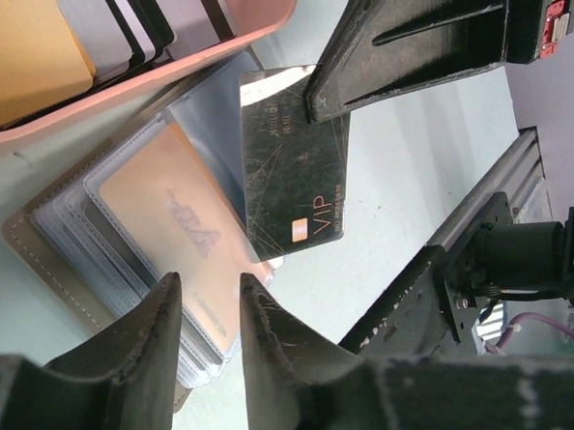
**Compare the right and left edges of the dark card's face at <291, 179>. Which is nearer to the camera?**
The left edge

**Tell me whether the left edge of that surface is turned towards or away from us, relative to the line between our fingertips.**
Towards us

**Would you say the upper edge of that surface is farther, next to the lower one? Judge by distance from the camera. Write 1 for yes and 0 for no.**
0

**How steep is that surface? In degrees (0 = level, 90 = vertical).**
34°

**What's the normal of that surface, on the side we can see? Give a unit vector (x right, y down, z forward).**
[0.48, 0.40, -0.78]

